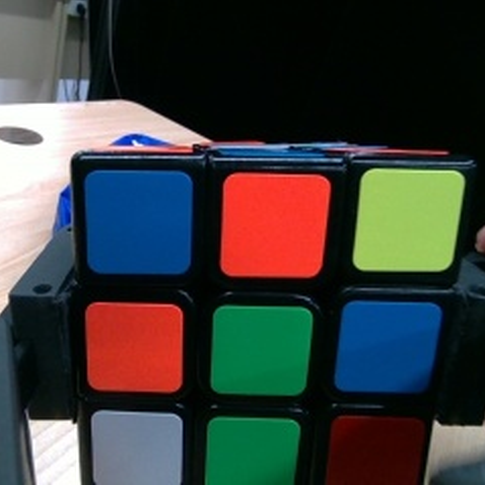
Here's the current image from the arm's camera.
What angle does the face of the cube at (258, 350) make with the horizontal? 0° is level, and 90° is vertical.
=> 73 degrees
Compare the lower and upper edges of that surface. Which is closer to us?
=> upper
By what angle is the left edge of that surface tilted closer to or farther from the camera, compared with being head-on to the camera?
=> closer by 5 degrees
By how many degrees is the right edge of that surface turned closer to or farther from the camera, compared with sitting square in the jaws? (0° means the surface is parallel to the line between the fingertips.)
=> closer by 4 degrees
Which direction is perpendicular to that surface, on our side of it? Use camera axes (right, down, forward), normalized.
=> (0.04, 0.23, -0.97)
